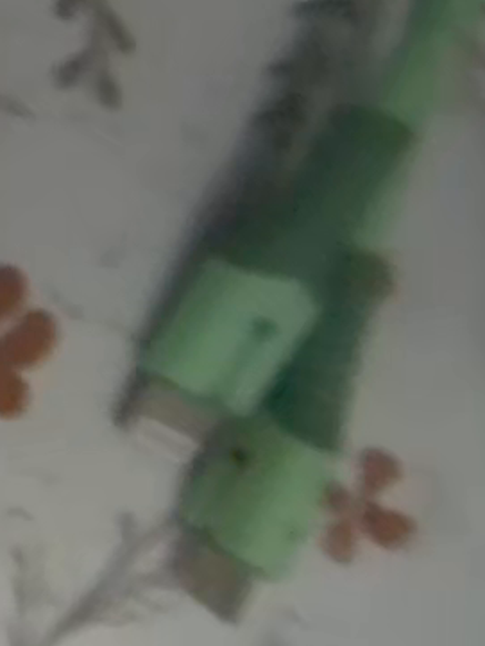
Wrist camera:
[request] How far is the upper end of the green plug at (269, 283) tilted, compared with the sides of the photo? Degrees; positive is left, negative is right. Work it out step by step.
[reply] Ends: upper (394, 118); lower (151, 438)
Result: -37
